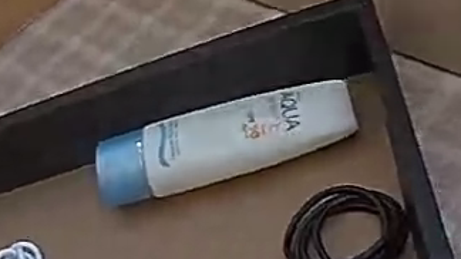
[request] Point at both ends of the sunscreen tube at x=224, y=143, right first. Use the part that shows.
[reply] x=354, y=104 and x=94, y=183
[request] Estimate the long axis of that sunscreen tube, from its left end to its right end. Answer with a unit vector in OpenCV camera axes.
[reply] x=0.95, y=-0.29, z=-0.13
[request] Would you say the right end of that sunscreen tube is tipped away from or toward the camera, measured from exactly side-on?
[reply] Toward
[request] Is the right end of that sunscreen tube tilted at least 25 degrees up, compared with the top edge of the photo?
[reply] No
